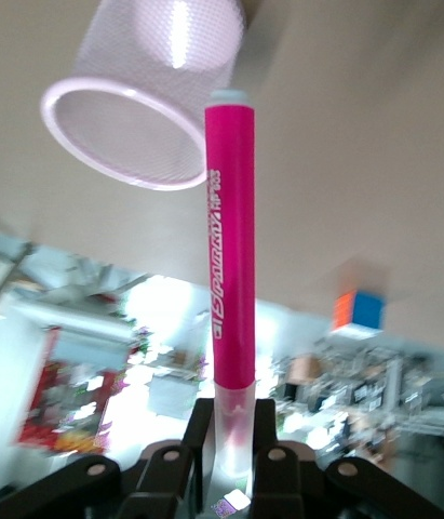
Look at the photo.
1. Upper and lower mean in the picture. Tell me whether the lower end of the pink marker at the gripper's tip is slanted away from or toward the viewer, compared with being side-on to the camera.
away from the viewer
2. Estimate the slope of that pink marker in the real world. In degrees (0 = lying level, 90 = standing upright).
52°
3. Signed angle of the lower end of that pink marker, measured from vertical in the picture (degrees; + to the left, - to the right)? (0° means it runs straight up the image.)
-1
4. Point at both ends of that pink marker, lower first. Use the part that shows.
(237, 475) and (227, 90)
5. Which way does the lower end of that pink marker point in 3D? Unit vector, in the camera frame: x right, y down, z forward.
(0.03, 0.96, 0.29)
